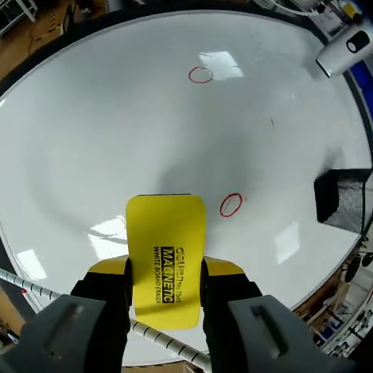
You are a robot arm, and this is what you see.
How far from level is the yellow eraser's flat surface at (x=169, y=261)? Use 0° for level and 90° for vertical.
5°
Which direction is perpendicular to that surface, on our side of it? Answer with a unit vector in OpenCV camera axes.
[0.10, -0.05, -0.99]
